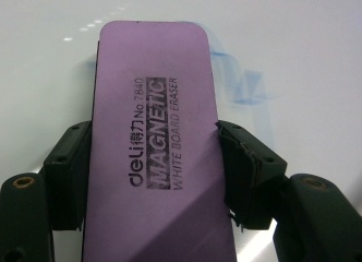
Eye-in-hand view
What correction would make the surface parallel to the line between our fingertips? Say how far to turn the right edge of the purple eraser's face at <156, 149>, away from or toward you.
Turn it toward me by 1 degree
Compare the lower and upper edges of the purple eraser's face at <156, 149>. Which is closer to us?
The lower edge
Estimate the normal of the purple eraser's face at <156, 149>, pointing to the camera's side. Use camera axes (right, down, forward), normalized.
[0.22, -0.35, -0.91]
